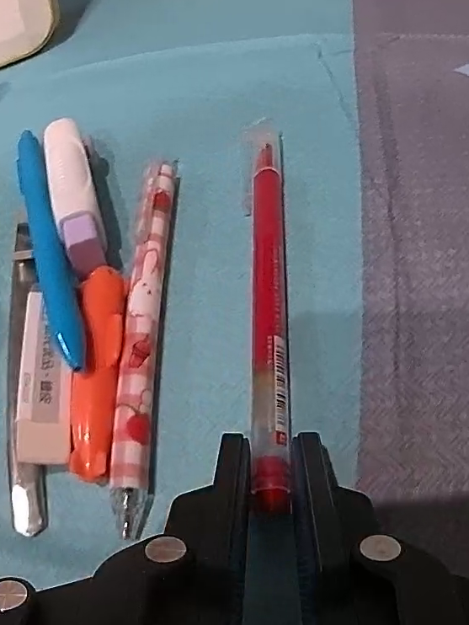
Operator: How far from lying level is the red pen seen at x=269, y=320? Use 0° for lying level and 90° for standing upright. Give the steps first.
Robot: Ends: upper x=265, y=125; lower x=272, y=514
Axis, lower to upper (right, down, forward): (0.02, -0.84, 0.54)
Up: (-0.19, -0.54, -0.82)
Result: 0°
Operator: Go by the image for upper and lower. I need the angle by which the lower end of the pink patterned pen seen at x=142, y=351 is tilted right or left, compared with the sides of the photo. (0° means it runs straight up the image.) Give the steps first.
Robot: Ends: lower x=128, y=541; upper x=167, y=162
Result: 6° left
